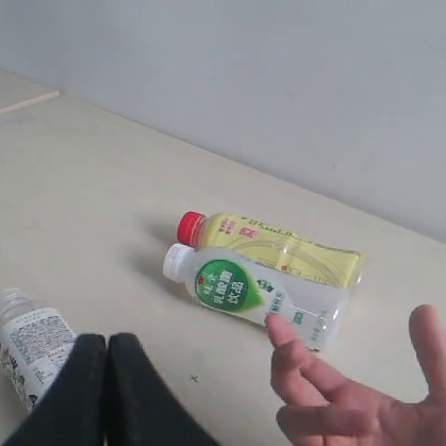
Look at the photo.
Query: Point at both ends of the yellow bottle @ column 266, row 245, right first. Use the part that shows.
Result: column 360, row 275 and column 181, row 217
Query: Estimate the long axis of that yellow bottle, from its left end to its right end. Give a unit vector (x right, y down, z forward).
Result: x=0.88, y=0.29, z=-0.38
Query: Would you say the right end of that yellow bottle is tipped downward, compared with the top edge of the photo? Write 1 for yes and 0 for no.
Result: 1
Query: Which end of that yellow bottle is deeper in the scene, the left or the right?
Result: left
